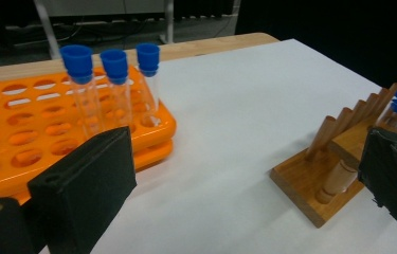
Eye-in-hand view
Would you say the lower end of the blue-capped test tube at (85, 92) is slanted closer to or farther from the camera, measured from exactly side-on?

farther

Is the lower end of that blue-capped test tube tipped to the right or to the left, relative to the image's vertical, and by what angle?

right by 12°

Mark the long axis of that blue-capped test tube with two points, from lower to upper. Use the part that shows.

(94, 136) and (74, 45)

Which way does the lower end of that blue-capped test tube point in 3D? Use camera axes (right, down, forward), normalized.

x=-0.18, y=0.67, z=0.72

